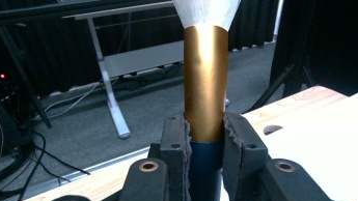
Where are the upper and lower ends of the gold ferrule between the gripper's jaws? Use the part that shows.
(207, 25) and (202, 141)

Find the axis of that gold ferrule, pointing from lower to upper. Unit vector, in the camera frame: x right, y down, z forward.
[0.02, -1.00, -0.07]

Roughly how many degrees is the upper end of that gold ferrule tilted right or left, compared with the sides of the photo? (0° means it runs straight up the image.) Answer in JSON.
{"direction": "right", "degrees": 2}

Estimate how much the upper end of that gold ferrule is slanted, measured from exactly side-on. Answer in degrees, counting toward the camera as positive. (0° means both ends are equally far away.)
0

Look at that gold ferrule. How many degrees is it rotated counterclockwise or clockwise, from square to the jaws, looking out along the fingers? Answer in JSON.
{"direction": "clockwise", "degrees": 1}

